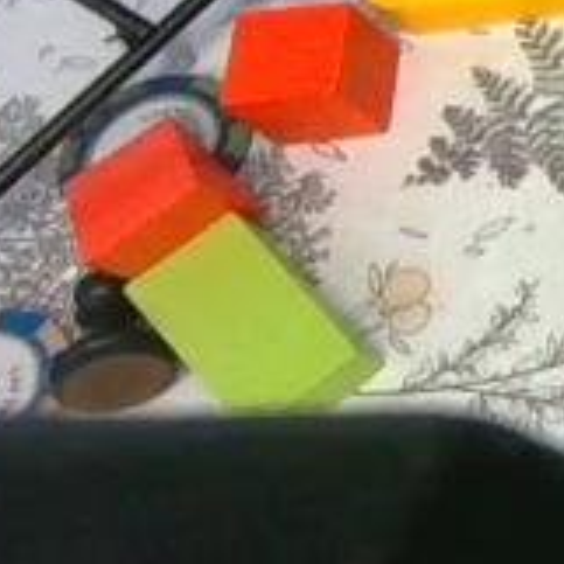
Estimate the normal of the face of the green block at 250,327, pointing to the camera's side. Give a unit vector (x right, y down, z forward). [-0.46, -0.23, -0.86]
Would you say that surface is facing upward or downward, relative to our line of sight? Upward.
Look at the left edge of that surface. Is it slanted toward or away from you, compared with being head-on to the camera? Away from me.
